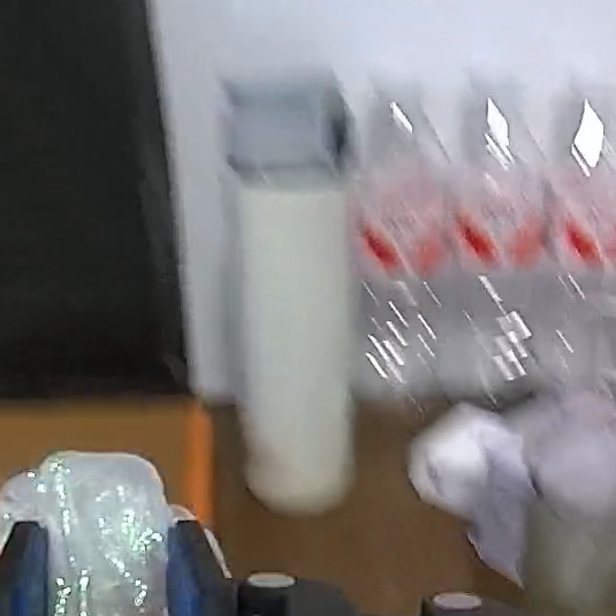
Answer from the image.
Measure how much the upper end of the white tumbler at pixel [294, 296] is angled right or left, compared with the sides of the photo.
left by 3 degrees
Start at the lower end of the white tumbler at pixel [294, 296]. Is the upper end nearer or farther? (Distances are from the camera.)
nearer
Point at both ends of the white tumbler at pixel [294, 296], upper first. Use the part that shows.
[280, 78] and [300, 515]
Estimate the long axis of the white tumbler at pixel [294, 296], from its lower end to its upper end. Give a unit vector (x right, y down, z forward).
x=-0.03, y=-0.92, z=-0.39
